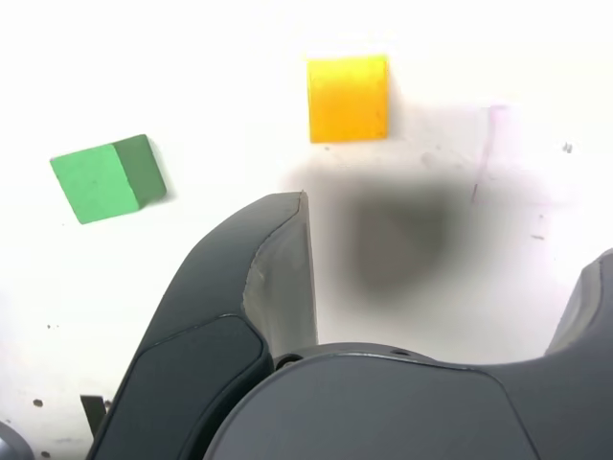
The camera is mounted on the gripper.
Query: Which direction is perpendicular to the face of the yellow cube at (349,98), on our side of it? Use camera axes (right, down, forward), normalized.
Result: (-0.02, 0.36, -0.93)
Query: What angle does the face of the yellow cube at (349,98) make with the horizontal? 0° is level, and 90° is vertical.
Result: 2°
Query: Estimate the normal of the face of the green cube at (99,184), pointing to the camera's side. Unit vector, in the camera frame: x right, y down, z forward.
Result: (-0.04, 0.35, -0.94)
